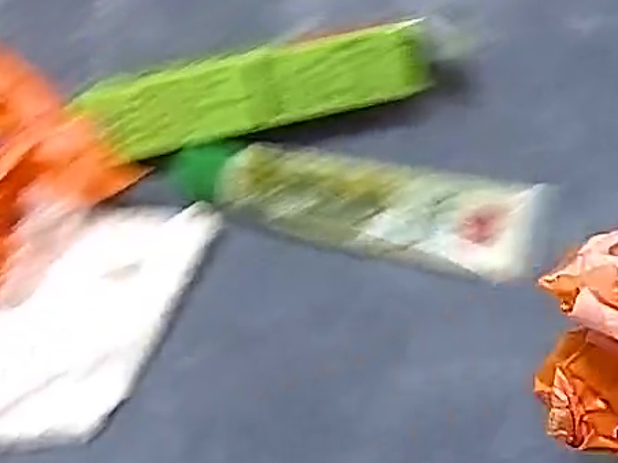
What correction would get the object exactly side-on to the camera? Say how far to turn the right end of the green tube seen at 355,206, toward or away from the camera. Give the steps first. Ends: right 545,246; left 168,164
Axis, left to right (right, down, forward): x=0.92, y=0.19, z=-0.35
Result: turn it away from the camera by 19 degrees
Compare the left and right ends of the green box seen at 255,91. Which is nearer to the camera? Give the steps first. Ends: right 439,50; left 76,140
Axis, left to right (right, down, forward): x=0.95, y=-0.21, z=-0.21
Result: right
